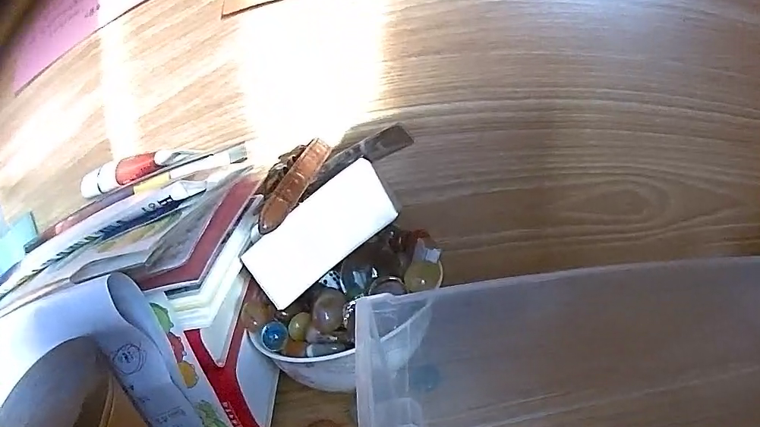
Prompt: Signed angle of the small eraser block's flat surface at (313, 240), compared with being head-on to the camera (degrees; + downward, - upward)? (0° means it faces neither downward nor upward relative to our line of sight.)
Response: 14

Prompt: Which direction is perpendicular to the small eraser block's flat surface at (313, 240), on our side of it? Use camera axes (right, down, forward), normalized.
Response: (0.04, 0.19, -0.98)

